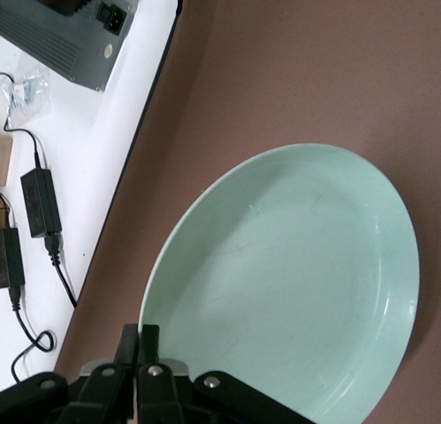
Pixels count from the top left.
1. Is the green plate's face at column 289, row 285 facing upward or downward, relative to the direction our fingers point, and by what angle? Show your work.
Normal (right, down, forward): (0.45, 0.16, -0.88)
Fingers: (-0.17, -0.08, 0.98)
Result: down by 5°
